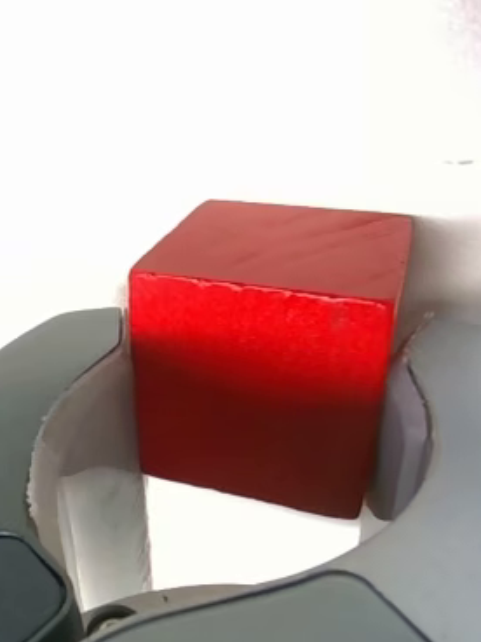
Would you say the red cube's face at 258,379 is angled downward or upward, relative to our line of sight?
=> downward
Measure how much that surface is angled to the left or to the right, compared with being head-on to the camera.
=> to the left by 16°
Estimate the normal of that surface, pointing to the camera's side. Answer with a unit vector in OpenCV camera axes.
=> x=-0.27, y=0.38, z=-0.89
